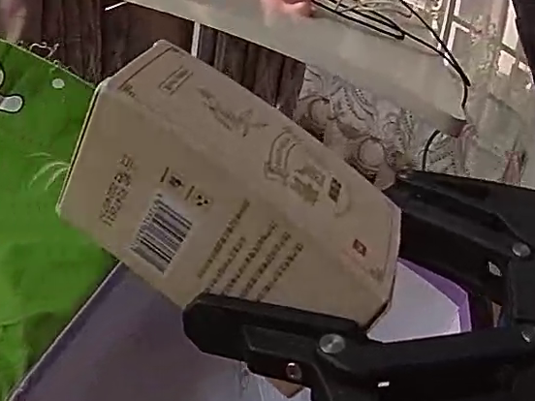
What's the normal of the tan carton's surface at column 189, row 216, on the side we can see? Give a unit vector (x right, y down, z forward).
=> x=-0.22, y=0.44, z=-0.87
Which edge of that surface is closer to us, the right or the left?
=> The right edge
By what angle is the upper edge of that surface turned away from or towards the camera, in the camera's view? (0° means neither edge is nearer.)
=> 30° towards the camera
